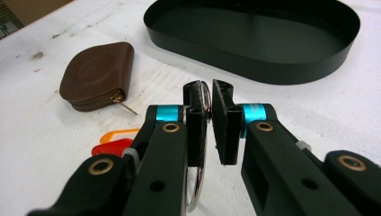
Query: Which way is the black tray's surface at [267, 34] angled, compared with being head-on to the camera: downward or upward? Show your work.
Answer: Normal (right, down, forward): x=-0.20, y=-0.61, z=-0.77
Result: up
